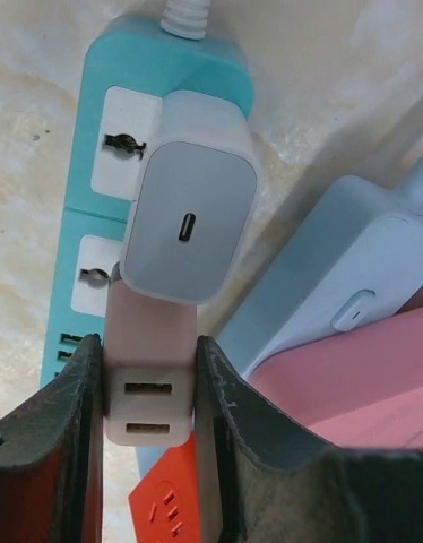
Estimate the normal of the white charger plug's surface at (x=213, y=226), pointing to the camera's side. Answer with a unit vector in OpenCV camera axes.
x=0.04, y=0.53, z=-0.85
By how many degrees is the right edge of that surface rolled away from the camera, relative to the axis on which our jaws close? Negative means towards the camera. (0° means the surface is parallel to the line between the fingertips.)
-2
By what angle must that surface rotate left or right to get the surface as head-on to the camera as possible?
turn it 3 deg left
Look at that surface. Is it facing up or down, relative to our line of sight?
down
